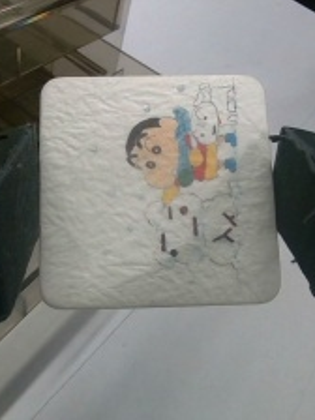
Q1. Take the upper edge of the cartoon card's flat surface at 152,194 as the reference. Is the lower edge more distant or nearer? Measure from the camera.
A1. Nearer

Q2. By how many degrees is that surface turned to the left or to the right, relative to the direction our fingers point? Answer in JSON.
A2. {"direction": "right", "degrees": 1}

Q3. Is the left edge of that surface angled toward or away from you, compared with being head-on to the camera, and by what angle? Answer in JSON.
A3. {"direction": "toward", "degrees": 4}

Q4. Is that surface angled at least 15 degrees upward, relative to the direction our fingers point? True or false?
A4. True

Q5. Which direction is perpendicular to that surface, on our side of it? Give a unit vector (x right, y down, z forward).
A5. x=0.09, y=-0.17, z=-0.98

